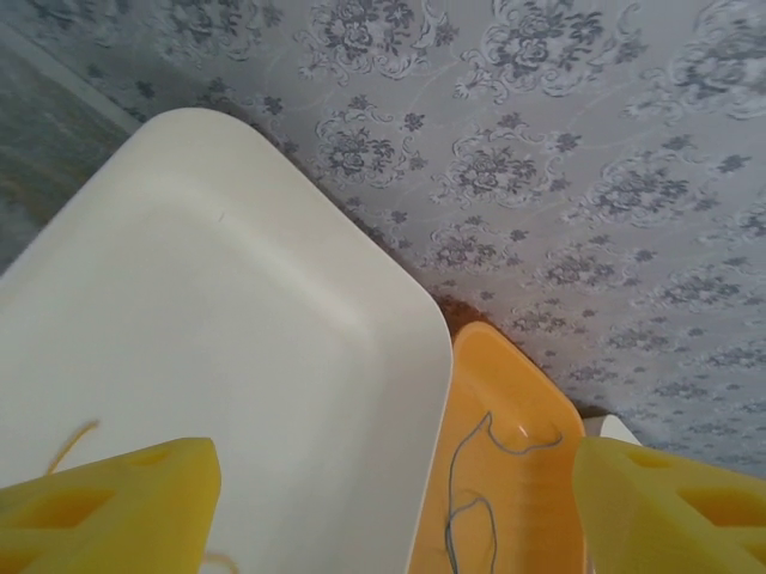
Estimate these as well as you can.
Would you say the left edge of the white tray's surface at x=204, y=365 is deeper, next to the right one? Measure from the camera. No
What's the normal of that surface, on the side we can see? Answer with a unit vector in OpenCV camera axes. [0.69, -0.22, -0.69]
